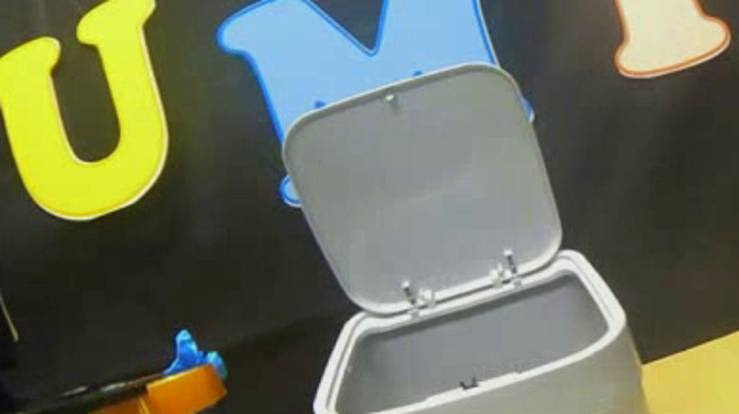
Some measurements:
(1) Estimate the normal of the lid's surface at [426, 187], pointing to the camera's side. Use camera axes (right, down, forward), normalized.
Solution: [-0.08, 0.27, -0.96]
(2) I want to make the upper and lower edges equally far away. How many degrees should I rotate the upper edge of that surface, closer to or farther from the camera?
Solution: Turn it 14° farther from the camera.
